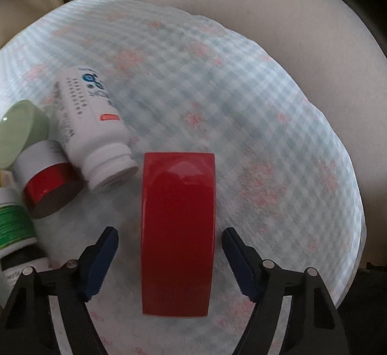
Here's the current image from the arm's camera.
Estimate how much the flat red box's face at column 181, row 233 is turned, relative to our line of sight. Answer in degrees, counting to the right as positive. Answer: 4
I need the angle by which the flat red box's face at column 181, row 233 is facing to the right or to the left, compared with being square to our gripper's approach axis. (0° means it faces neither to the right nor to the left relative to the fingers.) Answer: 1° to the left.
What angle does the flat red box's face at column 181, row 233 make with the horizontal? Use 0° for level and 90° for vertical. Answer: 2°.
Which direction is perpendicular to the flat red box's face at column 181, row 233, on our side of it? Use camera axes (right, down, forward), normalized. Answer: [0.13, -0.18, -0.98]
